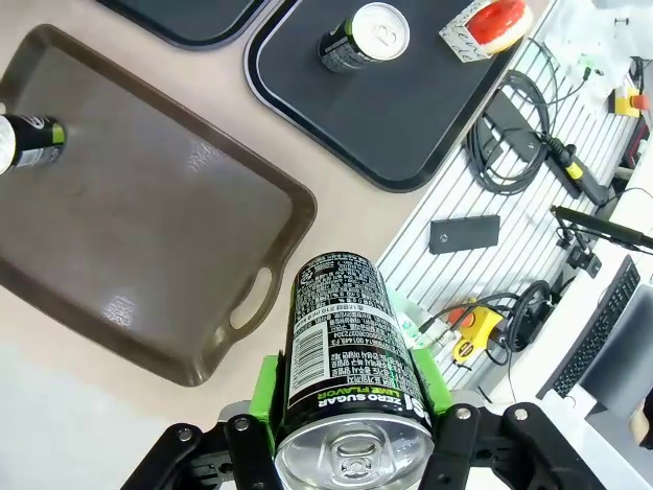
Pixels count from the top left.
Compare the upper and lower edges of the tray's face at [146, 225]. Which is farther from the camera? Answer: the lower edge
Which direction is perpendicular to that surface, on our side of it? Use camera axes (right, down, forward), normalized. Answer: (0.26, 0.31, -0.92)
